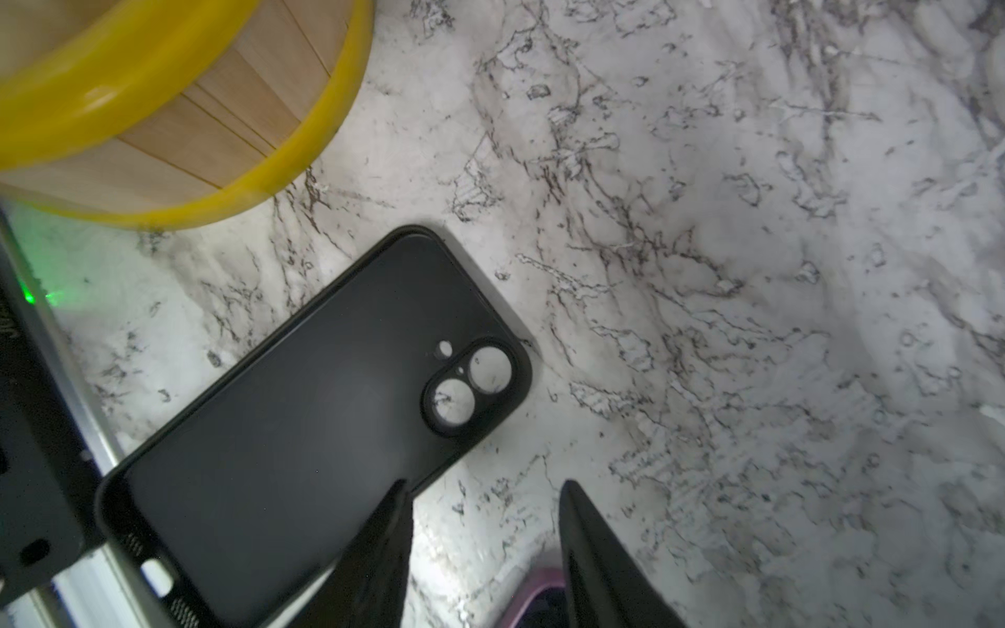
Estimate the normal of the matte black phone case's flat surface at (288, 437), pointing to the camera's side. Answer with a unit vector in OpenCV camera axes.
(0.05, 0.02, -1.00)

